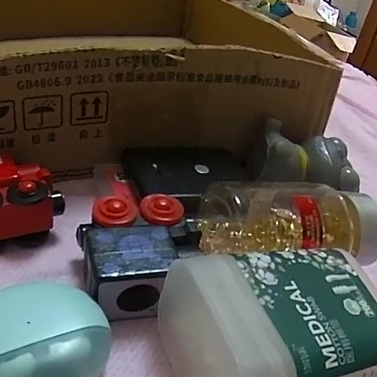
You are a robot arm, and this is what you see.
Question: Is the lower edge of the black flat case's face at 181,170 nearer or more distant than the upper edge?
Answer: nearer

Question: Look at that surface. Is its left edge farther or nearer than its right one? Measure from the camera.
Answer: nearer

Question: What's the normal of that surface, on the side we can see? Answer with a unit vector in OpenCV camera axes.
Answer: [0.19, -0.82, -0.55]

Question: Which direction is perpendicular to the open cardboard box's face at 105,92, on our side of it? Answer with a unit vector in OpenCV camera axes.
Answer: [0.38, 0.58, -0.72]

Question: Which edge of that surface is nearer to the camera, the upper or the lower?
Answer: upper

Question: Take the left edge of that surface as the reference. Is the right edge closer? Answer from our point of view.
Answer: no

